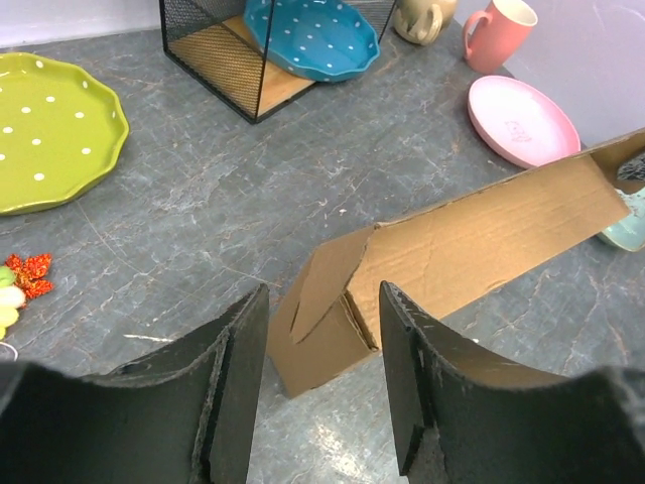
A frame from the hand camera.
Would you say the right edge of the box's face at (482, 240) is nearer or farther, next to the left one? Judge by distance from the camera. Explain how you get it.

Normal (right, down, forward): x=0.28, y=-0.43, z=-0.86
Result: Farther

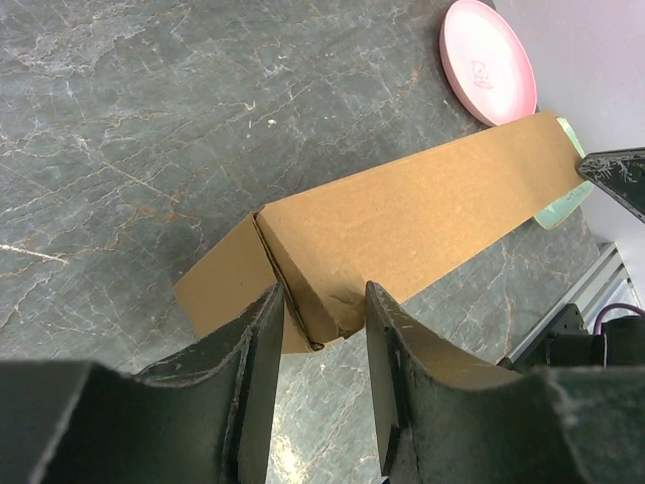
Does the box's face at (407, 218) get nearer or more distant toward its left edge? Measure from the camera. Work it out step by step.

Normal (right, down, forward): x=0.44, y=-0.33, z=-0.83
Result: Nearer

